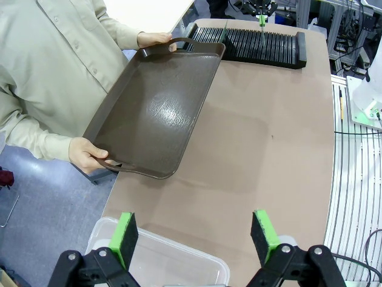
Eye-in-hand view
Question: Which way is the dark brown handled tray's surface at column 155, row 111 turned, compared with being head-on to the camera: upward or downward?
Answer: up

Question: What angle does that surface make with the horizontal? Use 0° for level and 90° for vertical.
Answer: 4°

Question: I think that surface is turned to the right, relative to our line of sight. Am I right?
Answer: no

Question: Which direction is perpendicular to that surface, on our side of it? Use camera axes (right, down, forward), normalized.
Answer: x=-0.28, y=-0.43, z=-0.86

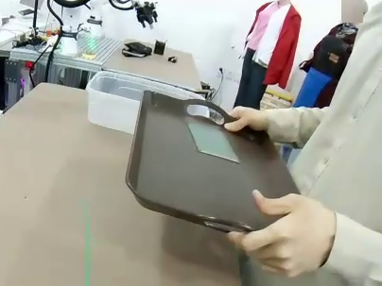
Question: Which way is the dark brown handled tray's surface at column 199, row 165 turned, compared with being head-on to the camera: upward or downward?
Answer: up

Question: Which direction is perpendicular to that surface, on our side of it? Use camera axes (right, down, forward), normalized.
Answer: x=0.33, y=-0.86, z=-0.39

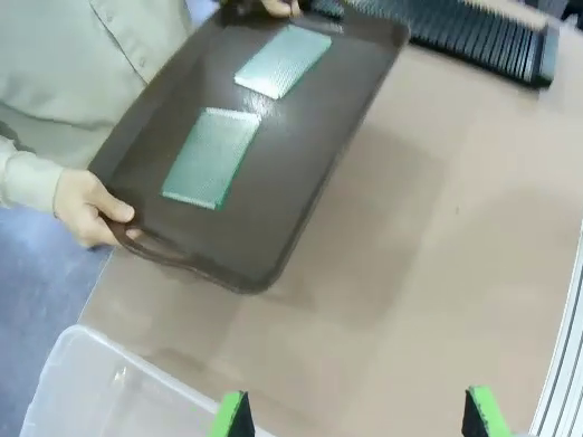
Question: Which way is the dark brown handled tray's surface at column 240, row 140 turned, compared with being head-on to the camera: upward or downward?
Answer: up

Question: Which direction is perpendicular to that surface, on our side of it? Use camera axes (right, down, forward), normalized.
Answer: x=-0.17, y=-0.39, z=-0.90

